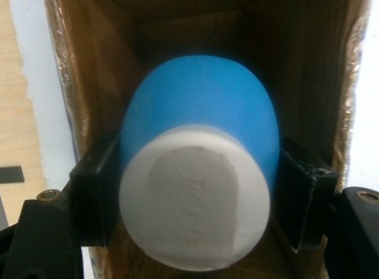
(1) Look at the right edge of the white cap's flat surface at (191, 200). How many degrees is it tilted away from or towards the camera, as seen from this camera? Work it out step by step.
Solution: Normal (right, down, forward): [0.00, 0.20, -0.98]
Result: 0°
